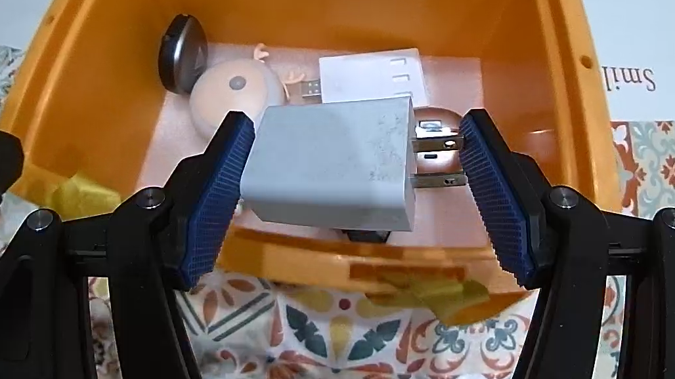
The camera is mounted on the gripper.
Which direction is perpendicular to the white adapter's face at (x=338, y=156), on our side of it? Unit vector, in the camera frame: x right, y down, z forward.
[-0.19, -0.21, -0.96]
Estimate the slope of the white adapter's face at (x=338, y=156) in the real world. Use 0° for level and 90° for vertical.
8 deg
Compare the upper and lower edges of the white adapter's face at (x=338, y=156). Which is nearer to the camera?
lower
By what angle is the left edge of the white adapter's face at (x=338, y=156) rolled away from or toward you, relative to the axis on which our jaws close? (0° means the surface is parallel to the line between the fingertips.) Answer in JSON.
{"direction": "away", "degrees": 9}
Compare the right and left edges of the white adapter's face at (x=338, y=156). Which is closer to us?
right
